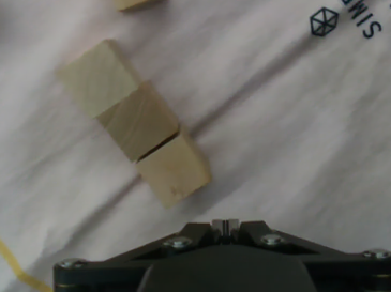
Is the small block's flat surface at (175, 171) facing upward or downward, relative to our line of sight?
downward
